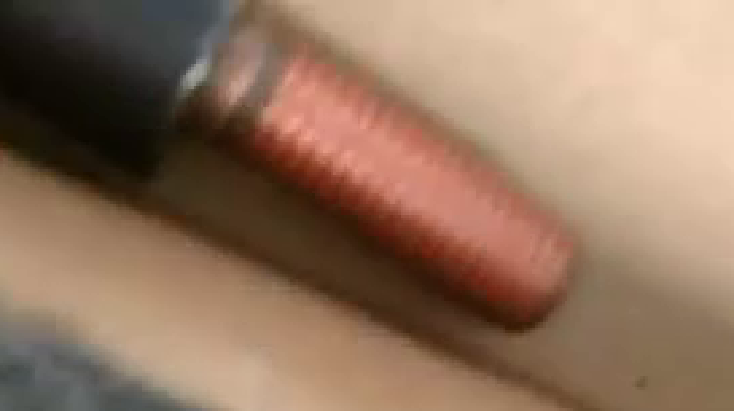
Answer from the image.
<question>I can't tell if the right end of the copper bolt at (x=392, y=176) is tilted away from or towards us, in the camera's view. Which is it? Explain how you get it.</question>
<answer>Ends: right (x=563, y=293); left (x=215, y=55)
Axis, left to right (right, down, forward): (0.82, 0.53, 0.21)
Result: away from us</answer>
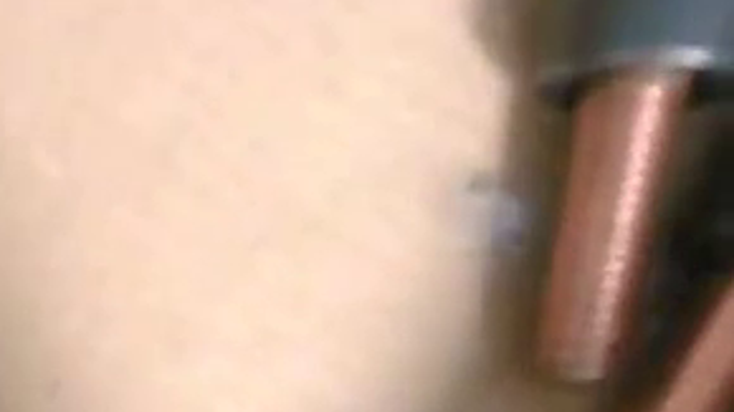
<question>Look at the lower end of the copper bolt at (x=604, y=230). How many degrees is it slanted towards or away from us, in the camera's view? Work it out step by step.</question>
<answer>Ends: lower (x=572, y=382); upper (x=637, y=68)
Axis, upper to lower (right, down, forward): (-0.11, 0.99, -0.07)
Result: towards us by 4 degrees</answer>
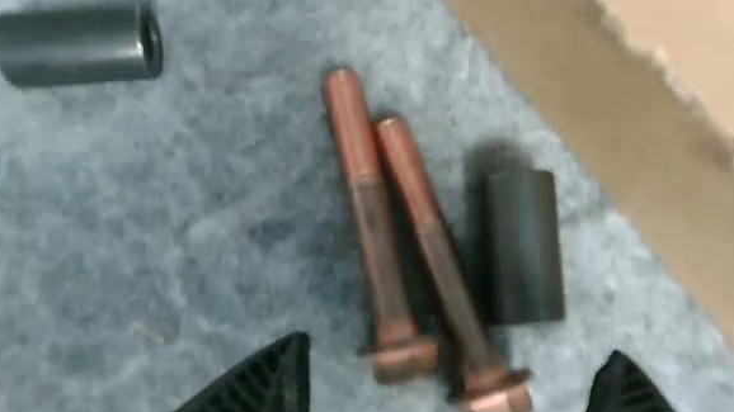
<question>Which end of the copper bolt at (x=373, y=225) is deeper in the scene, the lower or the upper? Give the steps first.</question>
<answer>Ends: upper (x=339, y=69); lower (x=407, y=379)
Axis, lower to upper (right, down, forward): (-0.21, -0.95, 0.21)
Result: the upper end</answer>
